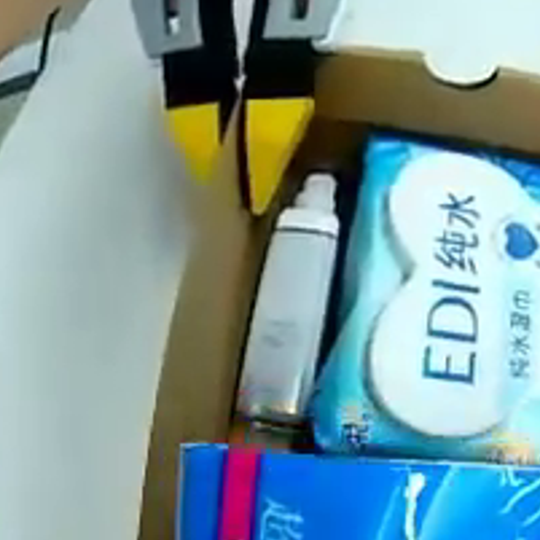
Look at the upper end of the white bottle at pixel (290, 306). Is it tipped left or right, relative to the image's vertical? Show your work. Ends: upper (320, 171); lower (265, 443)
Result: right
